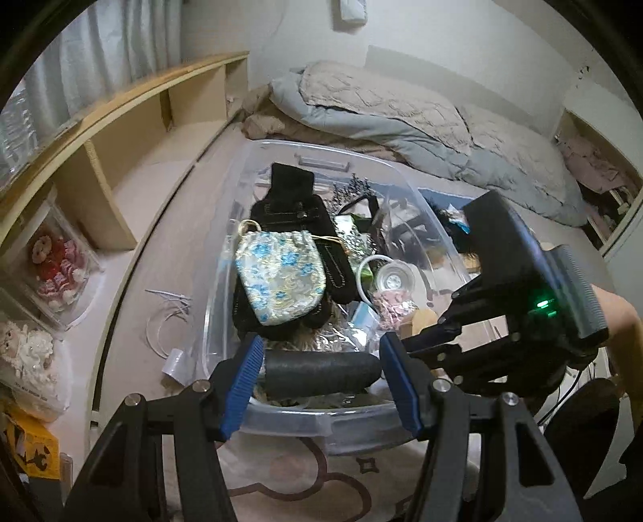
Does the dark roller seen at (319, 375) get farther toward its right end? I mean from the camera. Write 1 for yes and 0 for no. 1
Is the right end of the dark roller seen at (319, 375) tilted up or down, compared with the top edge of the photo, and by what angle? Up by 4 degrees.
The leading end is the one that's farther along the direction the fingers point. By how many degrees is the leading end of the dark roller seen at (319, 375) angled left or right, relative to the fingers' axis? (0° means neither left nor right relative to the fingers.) Right by 75 degrees.
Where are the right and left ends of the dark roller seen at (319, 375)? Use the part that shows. (381, 368) and (256, 376)
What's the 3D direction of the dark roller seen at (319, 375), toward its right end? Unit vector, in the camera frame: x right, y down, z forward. (0.95, 0.07, 0.30)
